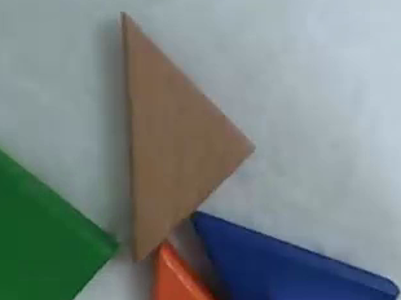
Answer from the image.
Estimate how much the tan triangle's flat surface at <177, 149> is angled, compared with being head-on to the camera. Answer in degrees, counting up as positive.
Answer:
-3
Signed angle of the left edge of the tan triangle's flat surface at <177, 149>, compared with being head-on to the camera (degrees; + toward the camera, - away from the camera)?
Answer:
-3
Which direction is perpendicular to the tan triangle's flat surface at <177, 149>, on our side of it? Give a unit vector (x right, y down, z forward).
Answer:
x=-0.02, y=0.06, z=-1.00
